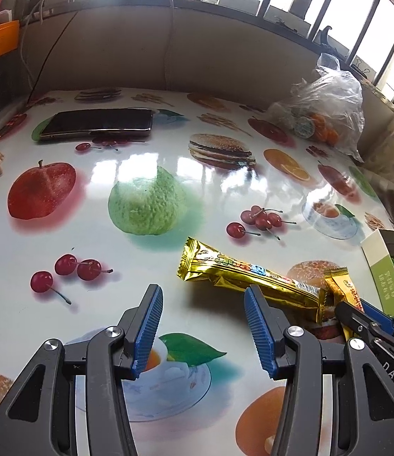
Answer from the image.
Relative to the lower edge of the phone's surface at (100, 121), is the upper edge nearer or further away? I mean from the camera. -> Further away
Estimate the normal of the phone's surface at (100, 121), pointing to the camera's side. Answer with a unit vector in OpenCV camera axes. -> (0.20, -0.55, -0.81)
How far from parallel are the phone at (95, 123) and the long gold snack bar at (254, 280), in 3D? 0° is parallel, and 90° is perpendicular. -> 24°
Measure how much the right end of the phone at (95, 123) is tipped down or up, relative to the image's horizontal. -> Up by 3°
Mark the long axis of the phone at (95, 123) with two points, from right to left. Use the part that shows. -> (152, 122) and (39, 128)
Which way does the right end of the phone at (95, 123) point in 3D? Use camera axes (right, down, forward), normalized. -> (0.97, 0.00, 0.24)
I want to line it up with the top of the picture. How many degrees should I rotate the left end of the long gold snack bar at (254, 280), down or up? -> Turn it down by 20°
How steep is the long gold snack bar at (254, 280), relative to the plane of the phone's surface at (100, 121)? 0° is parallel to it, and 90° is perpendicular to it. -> 2°
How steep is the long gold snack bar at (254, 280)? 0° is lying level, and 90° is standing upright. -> 2°
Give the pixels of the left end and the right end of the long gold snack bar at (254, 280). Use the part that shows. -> (181, 253) and (327, 305)
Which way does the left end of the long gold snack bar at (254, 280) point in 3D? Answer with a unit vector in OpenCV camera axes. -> (-0.93, -0.36, -0.02)
